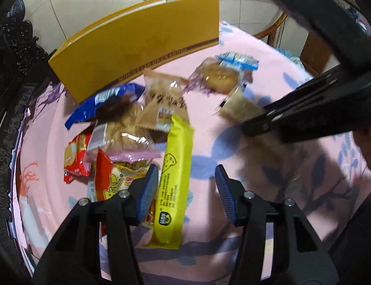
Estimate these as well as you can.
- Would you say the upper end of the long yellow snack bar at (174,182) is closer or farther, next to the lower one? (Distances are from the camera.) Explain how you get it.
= Ends: upper (183,115); lower (165,248)
Axis, lower to upper (right, down, forward): (0.10, -0.89, 0.44)
Result: Farther.
